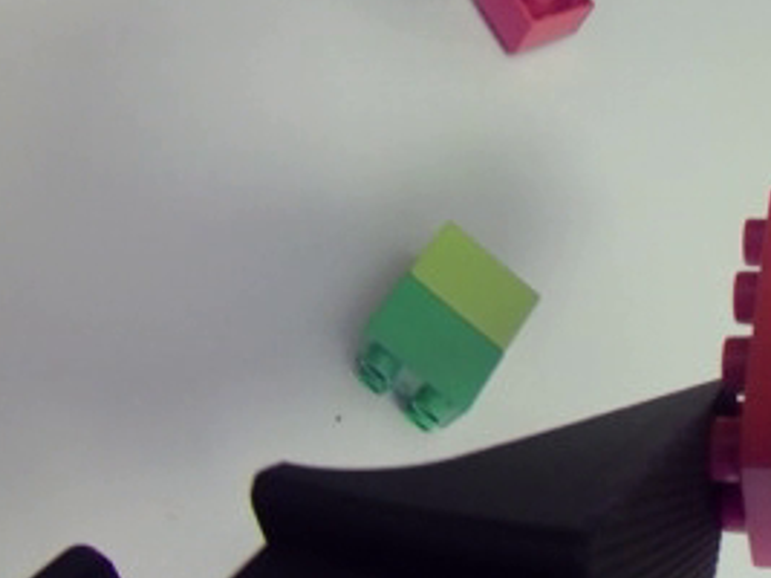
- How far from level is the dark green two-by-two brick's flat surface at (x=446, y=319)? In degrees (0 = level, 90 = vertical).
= 1°.
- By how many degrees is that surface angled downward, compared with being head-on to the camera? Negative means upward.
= -18
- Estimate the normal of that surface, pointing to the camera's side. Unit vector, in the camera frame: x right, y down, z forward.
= (0.15, -0.33, -0.93)
